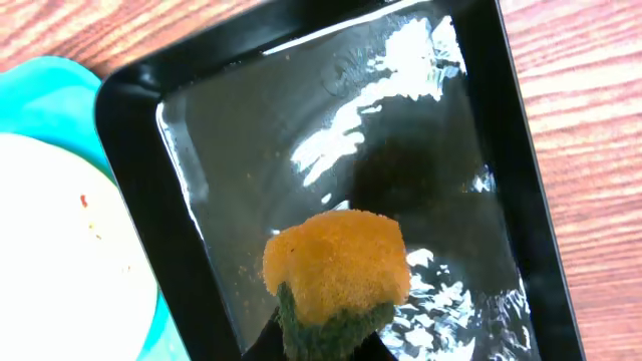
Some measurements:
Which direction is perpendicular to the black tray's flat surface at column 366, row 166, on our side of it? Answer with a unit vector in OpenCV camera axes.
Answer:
x=-0.18, y=0.18, z=-0.97
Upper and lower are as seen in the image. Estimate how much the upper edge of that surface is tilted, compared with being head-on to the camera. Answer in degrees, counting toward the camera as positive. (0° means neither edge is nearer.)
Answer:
8
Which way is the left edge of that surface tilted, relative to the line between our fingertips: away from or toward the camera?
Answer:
away
